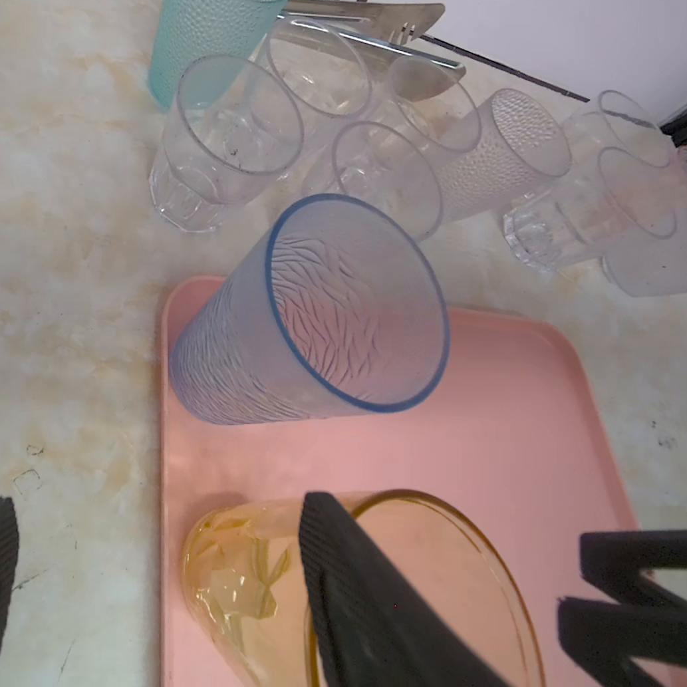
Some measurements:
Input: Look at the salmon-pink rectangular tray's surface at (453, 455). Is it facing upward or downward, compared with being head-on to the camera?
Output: Up
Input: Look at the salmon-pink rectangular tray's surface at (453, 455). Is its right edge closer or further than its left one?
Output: Further
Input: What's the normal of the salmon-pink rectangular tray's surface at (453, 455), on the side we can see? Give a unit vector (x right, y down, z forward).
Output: x=0.62, y=-0.26, z=-0.74
